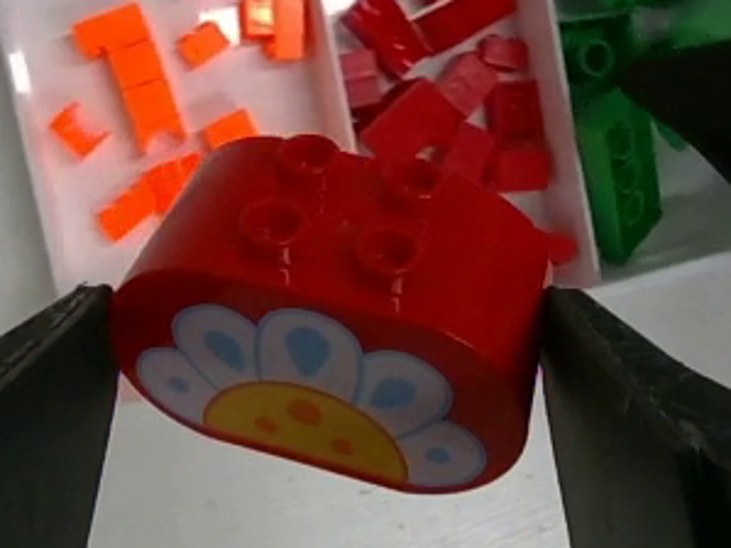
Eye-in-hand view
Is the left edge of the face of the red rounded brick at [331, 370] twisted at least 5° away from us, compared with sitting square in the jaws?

Yep.

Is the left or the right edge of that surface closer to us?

Right.

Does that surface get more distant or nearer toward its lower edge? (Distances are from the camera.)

More distant.

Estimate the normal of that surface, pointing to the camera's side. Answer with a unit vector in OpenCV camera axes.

[-0.26, 0.67, -0.69]

